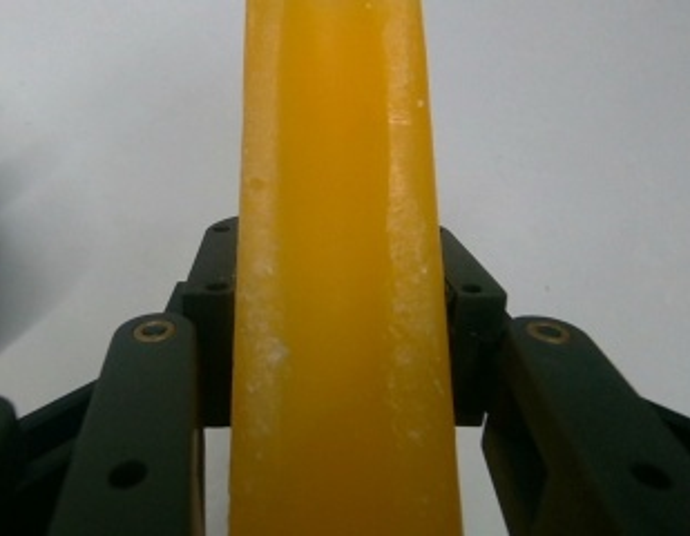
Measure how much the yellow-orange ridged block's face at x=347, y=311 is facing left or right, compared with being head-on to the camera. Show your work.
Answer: Normal (right, down, forward): x=0.08, y=-0.23, z=-0.97
Result: Right by 5°.
